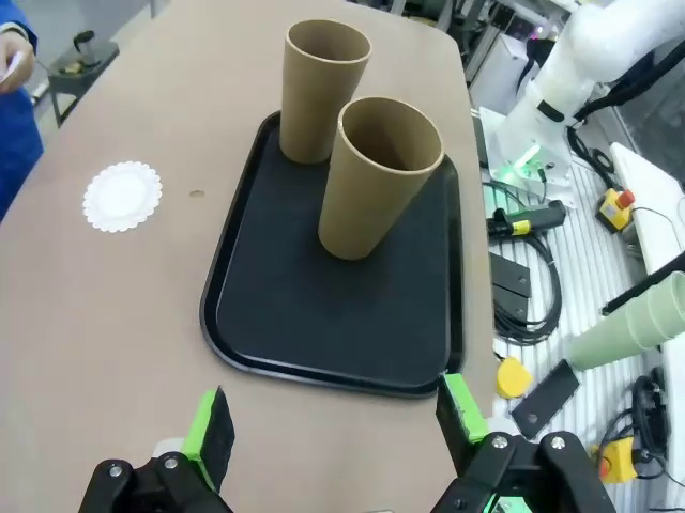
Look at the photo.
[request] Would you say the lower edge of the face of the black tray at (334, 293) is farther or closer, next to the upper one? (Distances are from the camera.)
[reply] closer
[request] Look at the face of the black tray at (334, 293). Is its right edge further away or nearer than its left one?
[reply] further away
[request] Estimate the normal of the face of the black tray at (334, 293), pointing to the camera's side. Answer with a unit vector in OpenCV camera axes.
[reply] x=0.22, y=-0.48, z=-0.85
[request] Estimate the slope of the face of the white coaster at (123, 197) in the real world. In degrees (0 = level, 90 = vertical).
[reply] 0°
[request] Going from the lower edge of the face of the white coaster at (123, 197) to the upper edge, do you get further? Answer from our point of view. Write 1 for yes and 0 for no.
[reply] 1
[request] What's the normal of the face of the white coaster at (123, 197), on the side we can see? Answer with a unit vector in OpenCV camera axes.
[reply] x=0.22, y=-0.47, z=-0.86
